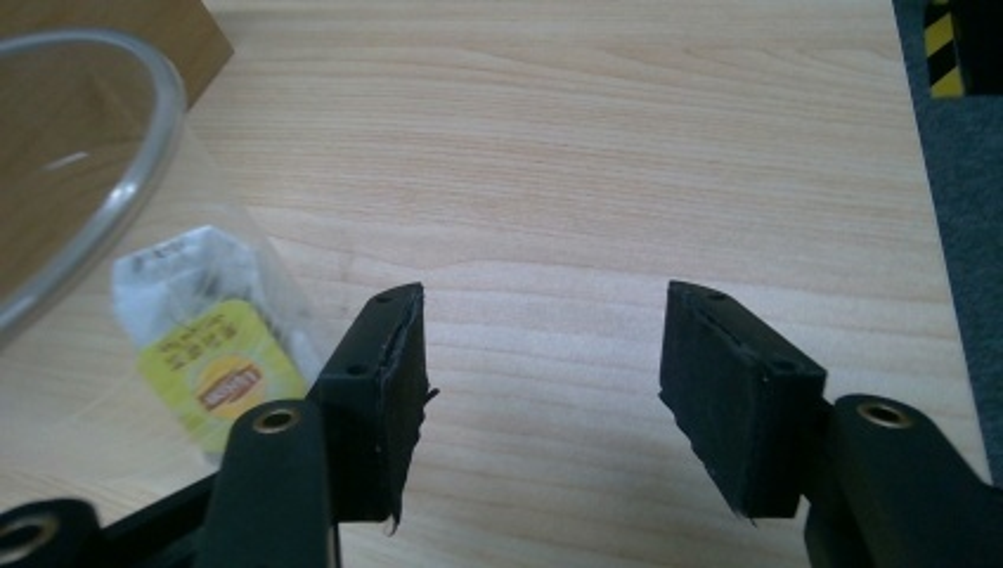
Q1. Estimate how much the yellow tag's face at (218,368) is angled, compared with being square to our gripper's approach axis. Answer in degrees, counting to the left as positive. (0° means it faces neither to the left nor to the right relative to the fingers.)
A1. -16

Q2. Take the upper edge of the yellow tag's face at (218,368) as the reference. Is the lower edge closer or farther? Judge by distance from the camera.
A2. farther

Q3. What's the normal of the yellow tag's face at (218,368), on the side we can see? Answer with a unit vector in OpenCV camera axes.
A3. (0.28, 0.10, -0.95)

